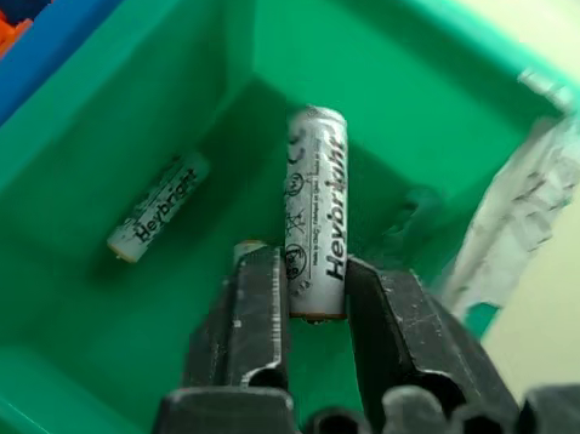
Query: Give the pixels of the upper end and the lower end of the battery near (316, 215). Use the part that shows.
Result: (318, 107) and (314, 320)
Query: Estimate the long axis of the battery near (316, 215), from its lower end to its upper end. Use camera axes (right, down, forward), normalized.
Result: x=0.03, y=-0.91, z=0.42
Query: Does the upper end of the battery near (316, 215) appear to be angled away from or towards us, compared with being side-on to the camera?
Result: Away from us.
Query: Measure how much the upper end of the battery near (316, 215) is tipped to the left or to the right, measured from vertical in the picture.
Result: 1° to the right.
